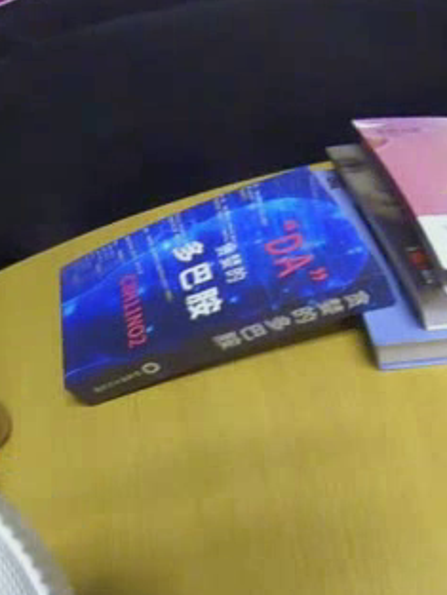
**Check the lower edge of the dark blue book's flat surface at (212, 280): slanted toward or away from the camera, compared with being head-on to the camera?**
toward

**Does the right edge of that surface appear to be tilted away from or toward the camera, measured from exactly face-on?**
toward

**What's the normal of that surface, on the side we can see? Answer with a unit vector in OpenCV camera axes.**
(-0.45, -0.61, -0.65)

